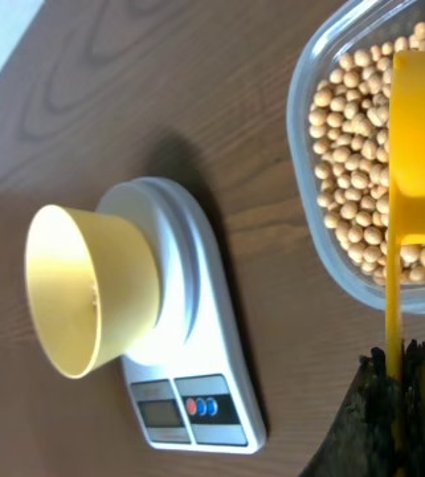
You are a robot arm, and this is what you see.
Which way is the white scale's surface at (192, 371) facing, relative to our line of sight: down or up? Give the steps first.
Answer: Normal (right, down, forward): x=-0.78, y=0.20, z=-0.59
Result: down
